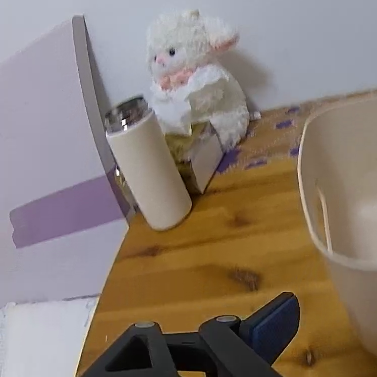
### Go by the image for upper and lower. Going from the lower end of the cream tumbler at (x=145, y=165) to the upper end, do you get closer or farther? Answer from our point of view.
closer

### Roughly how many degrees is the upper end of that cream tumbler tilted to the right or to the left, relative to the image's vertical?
left by 24°

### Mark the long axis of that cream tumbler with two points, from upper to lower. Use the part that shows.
(x=120, y=103) and (x=175, y=226)

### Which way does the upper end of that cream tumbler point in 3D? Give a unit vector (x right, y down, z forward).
(-0.39, -0.80, -0.46)

